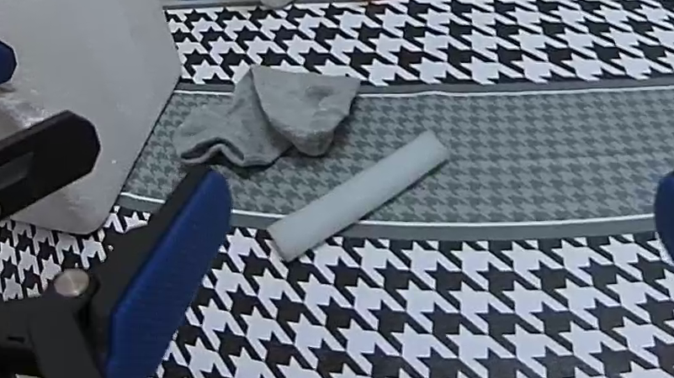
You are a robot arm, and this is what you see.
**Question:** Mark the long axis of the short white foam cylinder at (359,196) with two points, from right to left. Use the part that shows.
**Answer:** (441,141) and (276,248)

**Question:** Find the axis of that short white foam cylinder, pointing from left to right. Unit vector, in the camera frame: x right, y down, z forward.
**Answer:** x=0.82, y=-0.53, z=0.20

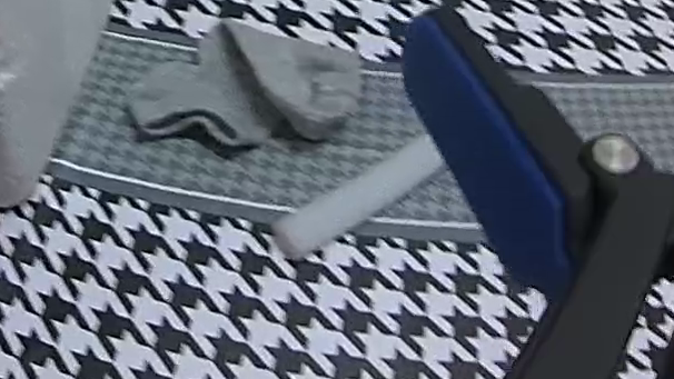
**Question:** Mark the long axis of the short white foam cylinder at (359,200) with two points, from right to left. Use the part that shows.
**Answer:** (439,150) and (277,245)

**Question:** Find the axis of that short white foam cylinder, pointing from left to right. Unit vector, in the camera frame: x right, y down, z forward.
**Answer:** x=0.78, y=-0.43, z=0.45

